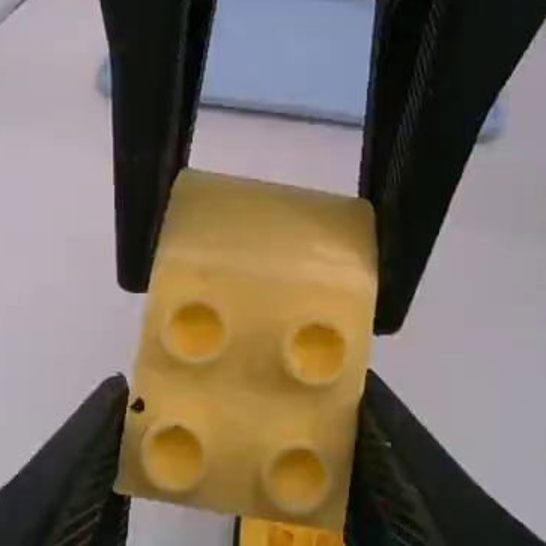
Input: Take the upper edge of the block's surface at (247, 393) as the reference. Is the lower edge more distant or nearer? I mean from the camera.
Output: More distant.
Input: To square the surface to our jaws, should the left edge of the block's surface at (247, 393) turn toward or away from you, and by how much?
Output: Turn it 3° toward me.
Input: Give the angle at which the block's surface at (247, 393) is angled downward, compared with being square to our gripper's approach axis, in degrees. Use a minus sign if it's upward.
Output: -29
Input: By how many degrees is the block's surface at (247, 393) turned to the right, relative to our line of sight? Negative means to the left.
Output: -3
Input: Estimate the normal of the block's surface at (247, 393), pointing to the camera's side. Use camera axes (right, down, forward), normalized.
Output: (0.00, 0.08, -1.00)
